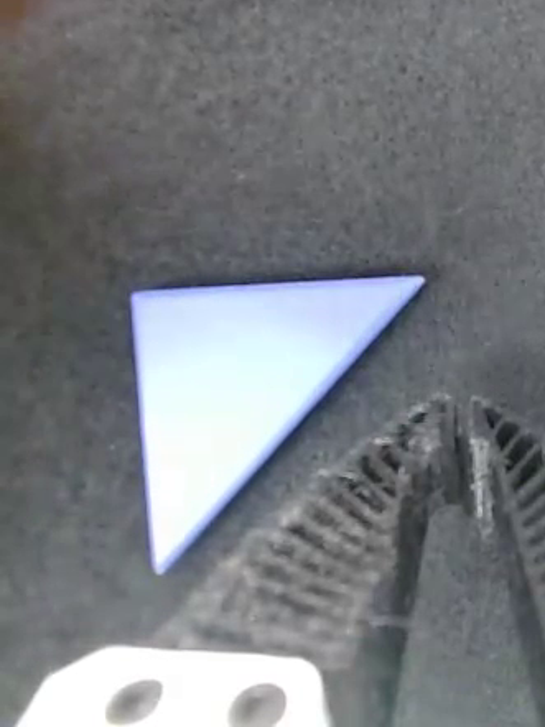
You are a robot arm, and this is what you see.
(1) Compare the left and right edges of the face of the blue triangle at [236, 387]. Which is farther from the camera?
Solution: left
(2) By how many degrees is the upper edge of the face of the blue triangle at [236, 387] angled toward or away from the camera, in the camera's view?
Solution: 4° toward
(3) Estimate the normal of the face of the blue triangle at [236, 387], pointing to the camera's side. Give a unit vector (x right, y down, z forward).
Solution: [-0.23, 0.03, -0.97]
